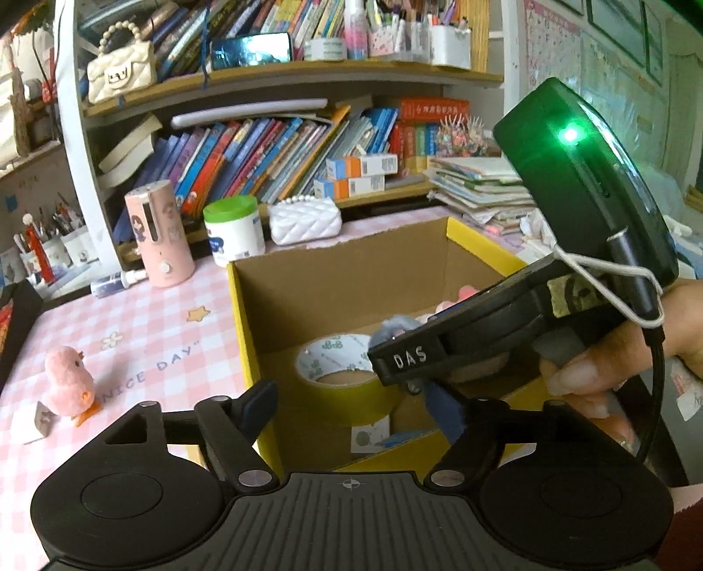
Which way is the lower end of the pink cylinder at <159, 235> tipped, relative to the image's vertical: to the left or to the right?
To the right
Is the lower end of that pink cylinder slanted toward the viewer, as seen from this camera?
No
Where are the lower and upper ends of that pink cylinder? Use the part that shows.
<176, 284> and <146, 184>
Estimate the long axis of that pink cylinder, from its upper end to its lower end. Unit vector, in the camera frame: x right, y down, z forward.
(0.05, 0.85, 0.53)
